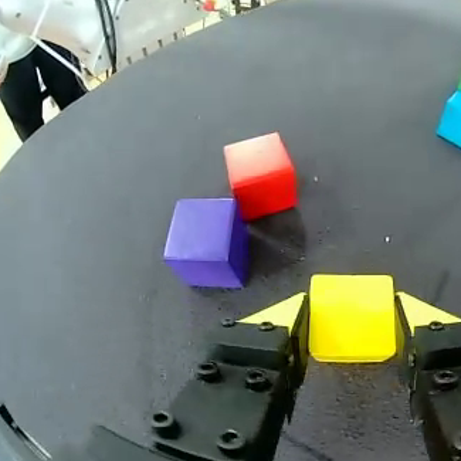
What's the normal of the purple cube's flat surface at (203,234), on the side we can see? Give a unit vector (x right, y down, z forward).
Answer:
(-0.26, -0.51, -0.82)
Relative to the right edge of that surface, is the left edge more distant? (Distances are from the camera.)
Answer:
yes
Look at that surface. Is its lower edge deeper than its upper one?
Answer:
no
